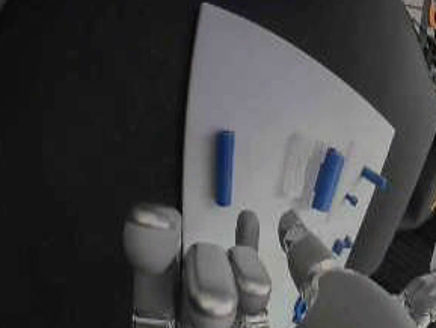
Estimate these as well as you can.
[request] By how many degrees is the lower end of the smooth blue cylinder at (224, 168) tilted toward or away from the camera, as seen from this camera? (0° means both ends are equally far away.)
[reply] 17° away from the camera
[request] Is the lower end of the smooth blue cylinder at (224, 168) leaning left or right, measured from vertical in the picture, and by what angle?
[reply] 1° left
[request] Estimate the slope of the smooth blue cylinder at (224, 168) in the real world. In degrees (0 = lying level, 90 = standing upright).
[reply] 1°
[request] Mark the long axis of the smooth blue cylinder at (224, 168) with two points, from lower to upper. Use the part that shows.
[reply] (224, 206) and (225, 130)
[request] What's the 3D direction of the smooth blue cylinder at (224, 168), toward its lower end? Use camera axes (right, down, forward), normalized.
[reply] x=-0.01, y=0.96, z=0.27
